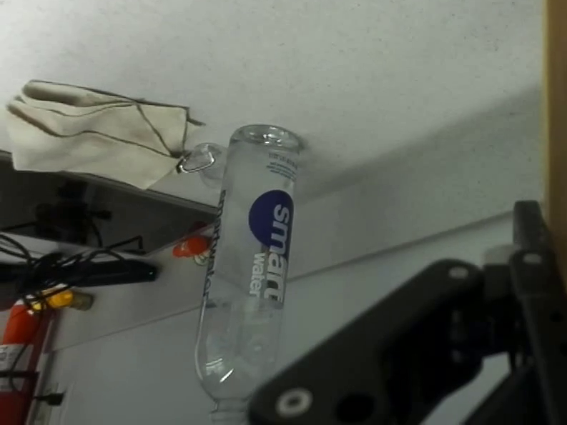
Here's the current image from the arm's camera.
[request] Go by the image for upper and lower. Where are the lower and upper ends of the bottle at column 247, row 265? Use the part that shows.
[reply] column 223, row 423 and column 268, row 125
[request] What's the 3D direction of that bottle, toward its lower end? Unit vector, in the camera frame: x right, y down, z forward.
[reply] x=-0.10, y=0.94, z=-0.32
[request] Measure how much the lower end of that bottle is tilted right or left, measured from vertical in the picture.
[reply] left by 8 degrees
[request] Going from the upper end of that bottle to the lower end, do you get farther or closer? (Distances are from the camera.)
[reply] closer
